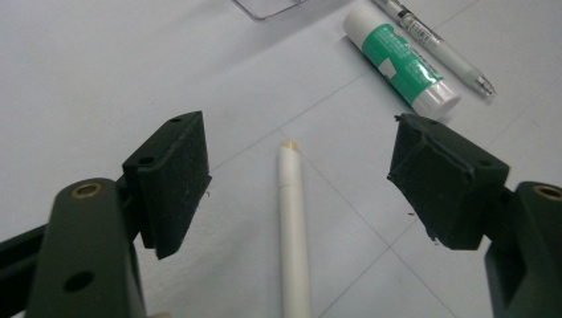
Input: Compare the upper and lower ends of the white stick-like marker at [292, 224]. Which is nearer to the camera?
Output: the lower end
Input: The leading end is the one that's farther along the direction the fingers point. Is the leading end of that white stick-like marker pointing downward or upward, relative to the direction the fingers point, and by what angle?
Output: 47° upward
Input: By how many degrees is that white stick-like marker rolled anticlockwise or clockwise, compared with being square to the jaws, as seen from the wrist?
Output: 4° anticlockwise
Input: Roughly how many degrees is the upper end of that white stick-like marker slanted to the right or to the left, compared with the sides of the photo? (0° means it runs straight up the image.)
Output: 4° to the left
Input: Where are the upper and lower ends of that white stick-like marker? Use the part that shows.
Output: [287, 141] and [298, 317]
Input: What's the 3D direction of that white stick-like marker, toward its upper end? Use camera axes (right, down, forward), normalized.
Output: (-0.05, -0.91, 0.42)
